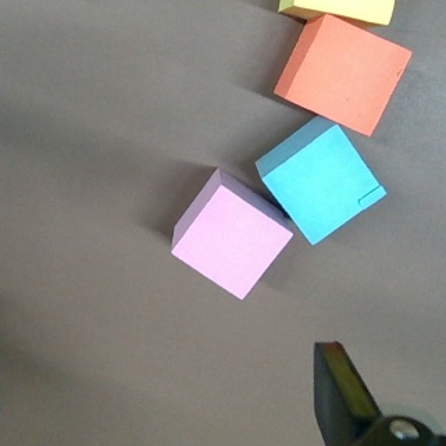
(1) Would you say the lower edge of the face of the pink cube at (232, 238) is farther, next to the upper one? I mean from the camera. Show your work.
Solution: Normal (right, down, forward): (0.03, 0.30, -0.95)
Result: Yes.
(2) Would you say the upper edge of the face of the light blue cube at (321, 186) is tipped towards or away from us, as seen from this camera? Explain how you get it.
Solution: Normal (right, down, forward): (0.03, 0.30, -0.95)
Result: Towards.
